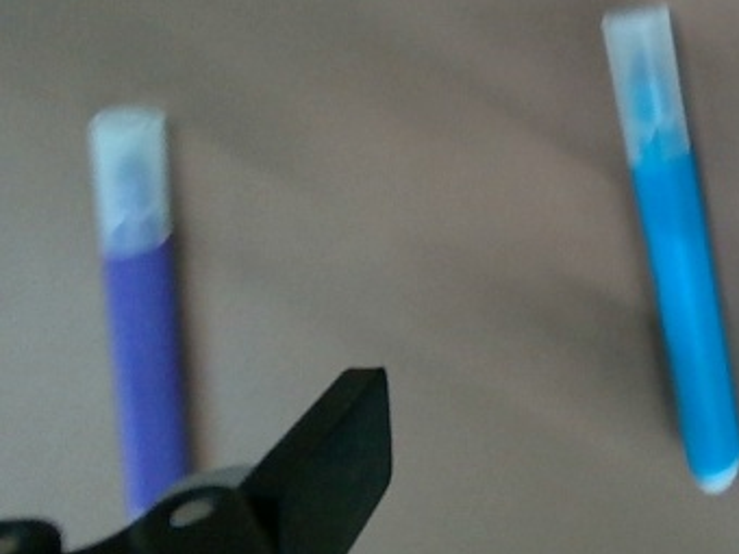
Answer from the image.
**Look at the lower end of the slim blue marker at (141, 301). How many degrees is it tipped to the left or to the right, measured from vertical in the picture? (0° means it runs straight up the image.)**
To the right by 4°.

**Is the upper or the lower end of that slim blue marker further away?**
The lower end.

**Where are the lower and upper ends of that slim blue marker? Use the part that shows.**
(157, 510) and (127, 106)

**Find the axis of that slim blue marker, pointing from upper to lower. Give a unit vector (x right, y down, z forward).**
[0.01, 0.85, 0.52]

